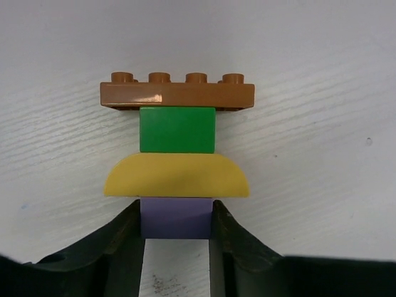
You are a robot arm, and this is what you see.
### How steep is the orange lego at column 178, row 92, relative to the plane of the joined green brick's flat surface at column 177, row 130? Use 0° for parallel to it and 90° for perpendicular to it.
0 deg

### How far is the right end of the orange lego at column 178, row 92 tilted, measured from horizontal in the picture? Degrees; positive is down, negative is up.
2

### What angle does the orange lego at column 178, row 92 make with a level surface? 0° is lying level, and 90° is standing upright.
2 deg

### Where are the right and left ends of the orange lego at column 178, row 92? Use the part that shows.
column 254, row 95 and column 100, row 90

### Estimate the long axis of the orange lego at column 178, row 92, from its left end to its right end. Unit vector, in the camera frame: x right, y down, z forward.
[1.00, 0.03, 0.06]

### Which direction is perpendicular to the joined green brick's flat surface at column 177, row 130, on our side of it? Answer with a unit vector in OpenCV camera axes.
[0.05, -0.01, -1.00]

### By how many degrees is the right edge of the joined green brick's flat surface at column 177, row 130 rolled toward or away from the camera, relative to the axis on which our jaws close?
Away by 1 deg

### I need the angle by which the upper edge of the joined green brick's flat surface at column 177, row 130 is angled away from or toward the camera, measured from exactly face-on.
Away by 4 deg

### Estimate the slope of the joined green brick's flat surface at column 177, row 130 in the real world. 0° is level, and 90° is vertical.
4 deg

